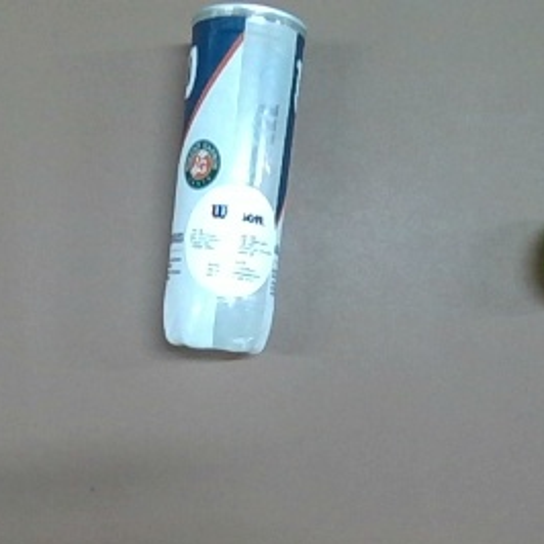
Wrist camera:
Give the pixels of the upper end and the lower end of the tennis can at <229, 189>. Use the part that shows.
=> <252, 4> and <210, 351>
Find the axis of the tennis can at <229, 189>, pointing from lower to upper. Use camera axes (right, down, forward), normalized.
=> [0.13, -0.99, 0.01]
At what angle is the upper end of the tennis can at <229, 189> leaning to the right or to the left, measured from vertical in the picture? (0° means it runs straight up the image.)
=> right by 7 degrees
